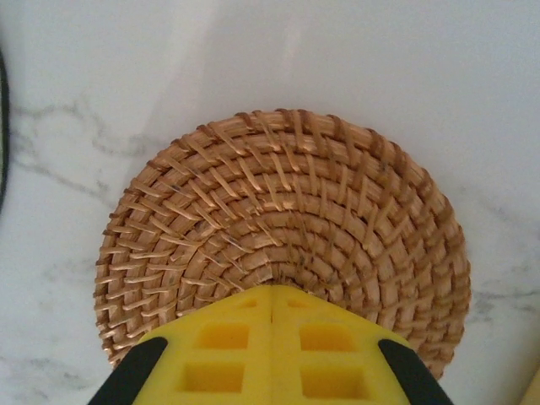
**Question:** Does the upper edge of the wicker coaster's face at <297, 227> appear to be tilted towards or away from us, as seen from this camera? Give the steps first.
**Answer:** Normal (right, down, forward): x=0.01, y=0.24, z=-0.97
Result: towards

